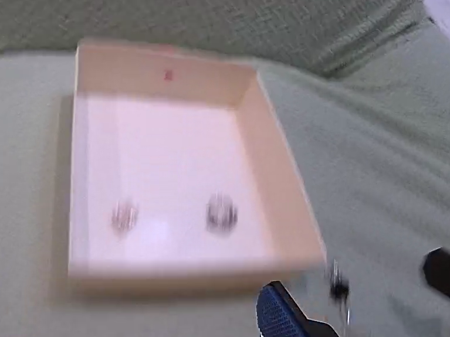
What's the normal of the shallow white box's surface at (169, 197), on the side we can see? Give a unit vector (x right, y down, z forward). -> [0.39, -0.58, -0.72]
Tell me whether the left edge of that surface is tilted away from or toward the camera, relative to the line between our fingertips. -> toward the camera
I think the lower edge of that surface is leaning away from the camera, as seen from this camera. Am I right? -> no
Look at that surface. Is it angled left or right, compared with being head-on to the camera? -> right
